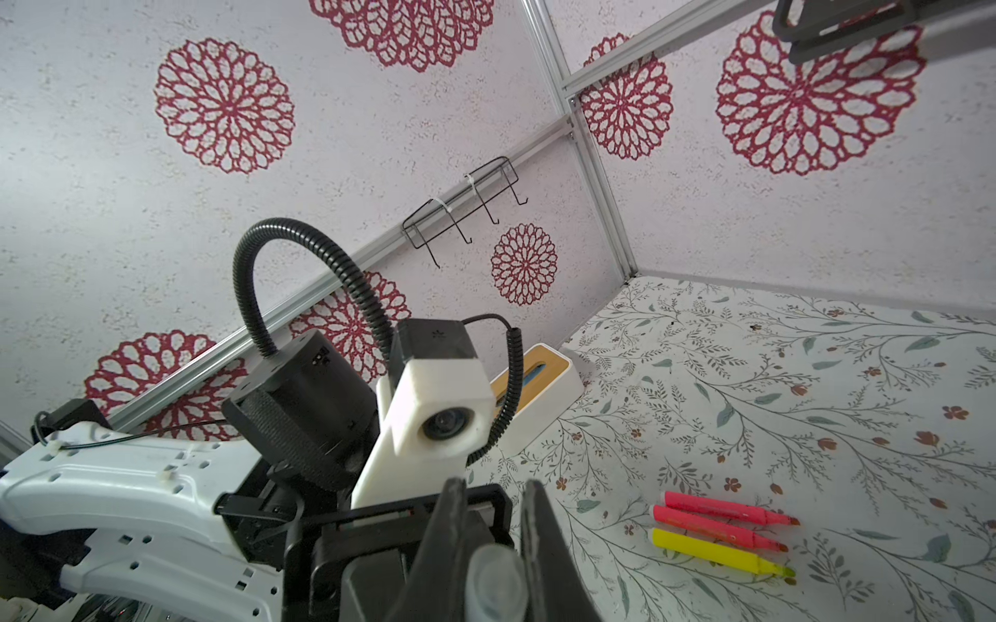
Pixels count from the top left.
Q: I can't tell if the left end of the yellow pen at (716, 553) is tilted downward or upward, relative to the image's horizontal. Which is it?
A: Up.
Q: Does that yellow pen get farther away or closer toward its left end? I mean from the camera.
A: Farther away.
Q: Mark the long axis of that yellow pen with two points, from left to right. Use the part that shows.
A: (651, 536) and (794, 574)
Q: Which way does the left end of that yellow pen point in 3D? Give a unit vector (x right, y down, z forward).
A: x=-0.77, y=0.12, z=0.62
